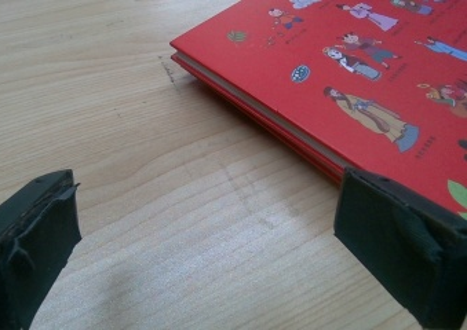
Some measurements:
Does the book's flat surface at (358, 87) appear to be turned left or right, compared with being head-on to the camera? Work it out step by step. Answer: Normal (right, down, forward): [0.13, -0.53, -0.83]
Result: right
